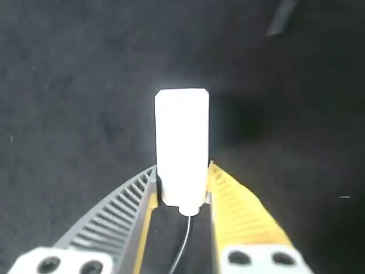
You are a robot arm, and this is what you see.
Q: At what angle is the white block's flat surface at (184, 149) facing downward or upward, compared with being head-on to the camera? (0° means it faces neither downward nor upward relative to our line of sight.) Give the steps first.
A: Normal (right, down, forward): [-0.02, 0.23, -0.97]
Result: 16° down
